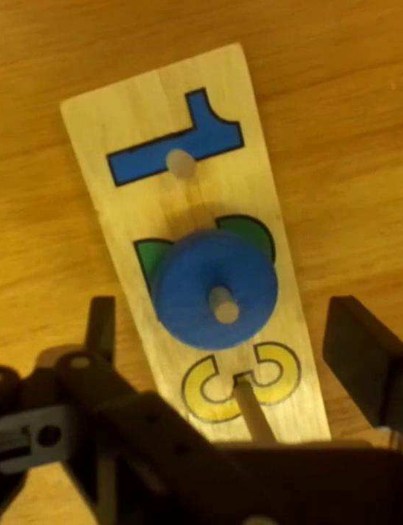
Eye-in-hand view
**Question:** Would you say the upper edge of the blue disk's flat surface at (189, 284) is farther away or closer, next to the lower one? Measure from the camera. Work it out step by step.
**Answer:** Normal (right, down, forward): [0.15, 0.29, -0.95]
Result: Closer

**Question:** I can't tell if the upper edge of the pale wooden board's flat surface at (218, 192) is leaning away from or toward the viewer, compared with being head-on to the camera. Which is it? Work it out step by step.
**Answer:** Normal (right, down, forward): [0.18, 0.30, -0.94]
Result: Toward

